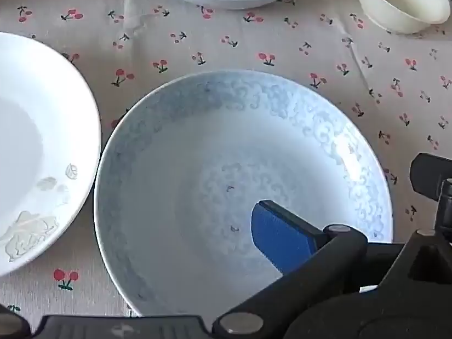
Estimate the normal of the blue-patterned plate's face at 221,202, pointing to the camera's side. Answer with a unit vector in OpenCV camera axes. [0.24, -0.40, -0.88]
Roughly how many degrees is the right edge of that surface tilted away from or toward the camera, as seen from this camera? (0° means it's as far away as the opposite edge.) away by 15°
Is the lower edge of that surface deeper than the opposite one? nope
